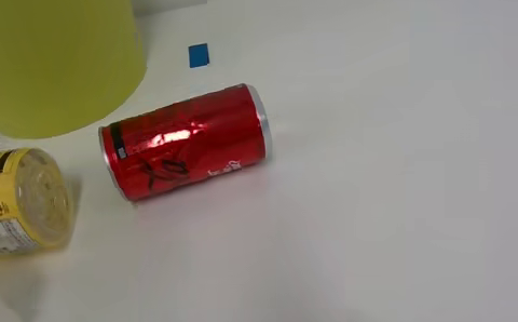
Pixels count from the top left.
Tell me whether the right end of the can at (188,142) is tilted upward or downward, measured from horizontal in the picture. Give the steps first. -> Ends: right (266,115); left (109,171)
Result: Upward
